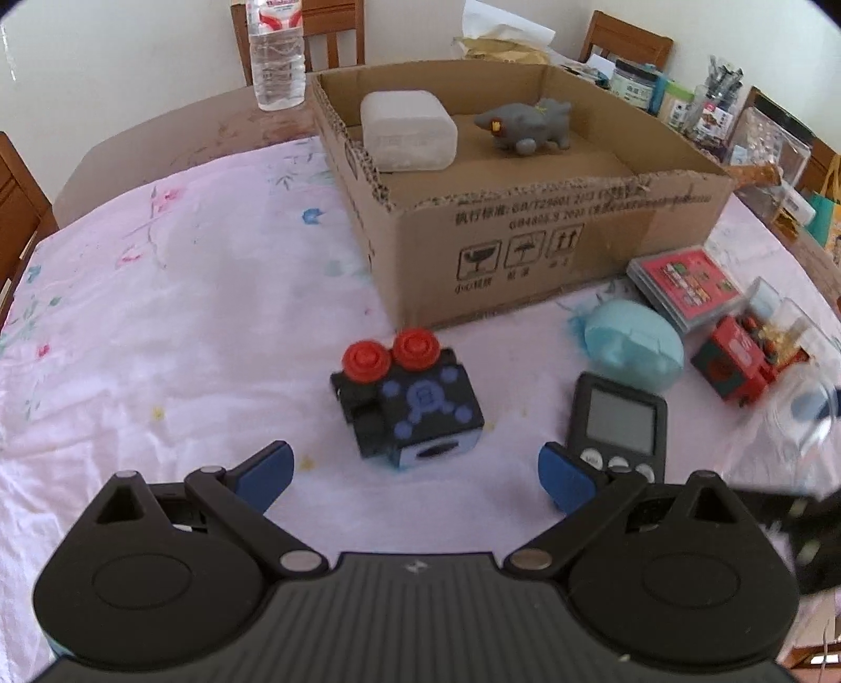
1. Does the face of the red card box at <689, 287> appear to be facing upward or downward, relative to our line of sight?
upward
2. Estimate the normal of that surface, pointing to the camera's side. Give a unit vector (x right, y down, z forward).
x=0.06, y=-0.57, z=-0.82
